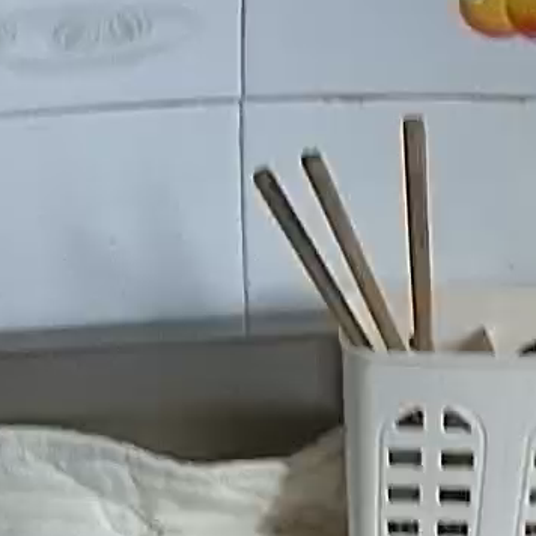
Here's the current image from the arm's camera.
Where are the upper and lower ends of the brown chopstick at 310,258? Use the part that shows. 258,167 and 363,349
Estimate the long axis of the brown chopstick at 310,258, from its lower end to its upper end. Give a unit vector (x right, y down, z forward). (-0.43, -0.68, -0.59)
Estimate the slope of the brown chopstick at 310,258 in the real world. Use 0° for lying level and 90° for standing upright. 60°
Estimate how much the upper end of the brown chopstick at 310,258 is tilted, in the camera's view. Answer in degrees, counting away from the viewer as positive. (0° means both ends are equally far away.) -38
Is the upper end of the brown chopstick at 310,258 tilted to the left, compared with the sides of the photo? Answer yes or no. Yes
